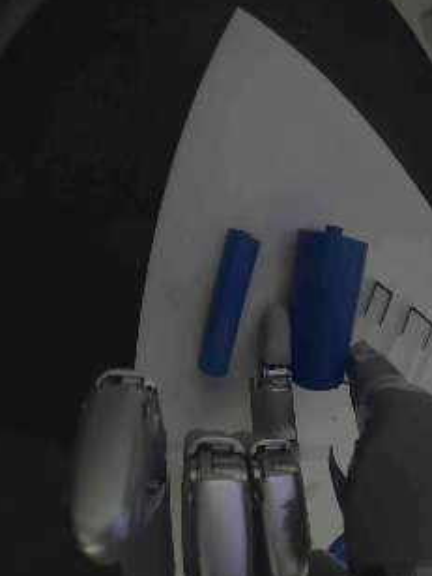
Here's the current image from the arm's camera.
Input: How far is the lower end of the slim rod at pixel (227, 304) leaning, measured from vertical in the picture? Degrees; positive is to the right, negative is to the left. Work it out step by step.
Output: Ends: lower (211, 377); upper (246, 232)
Result: -14
